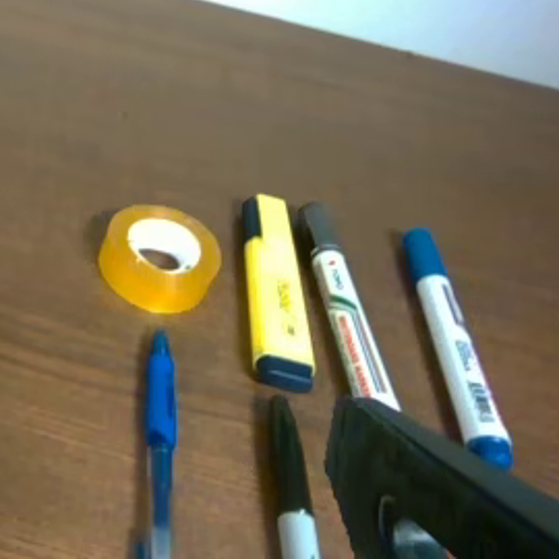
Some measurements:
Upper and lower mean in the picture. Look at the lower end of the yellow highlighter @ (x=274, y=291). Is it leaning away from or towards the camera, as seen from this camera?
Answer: Towards the camera
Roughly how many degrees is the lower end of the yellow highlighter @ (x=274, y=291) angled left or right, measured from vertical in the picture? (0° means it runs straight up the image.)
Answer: 7 deg right
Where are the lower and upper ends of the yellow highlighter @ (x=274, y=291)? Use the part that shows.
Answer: (x=287, y=392) and (x=261, y=195)
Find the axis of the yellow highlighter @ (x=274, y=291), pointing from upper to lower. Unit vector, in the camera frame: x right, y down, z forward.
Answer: x=0.08, y=0.72, z=-0.69
